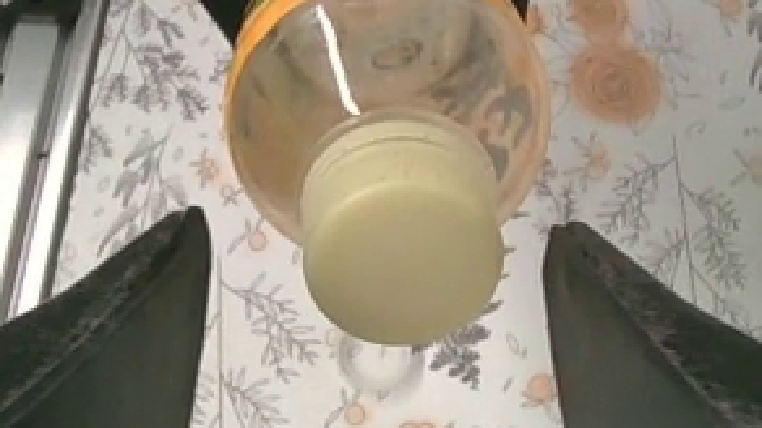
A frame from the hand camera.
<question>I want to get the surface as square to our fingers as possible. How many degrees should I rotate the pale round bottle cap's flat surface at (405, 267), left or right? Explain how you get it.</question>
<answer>Normal (right, down, forward): x=0.11, y=0.50, z=-0.86
Fingers: x=0.01, y=-0.82, z=0.57
Result: Turn it 8° left</answer>
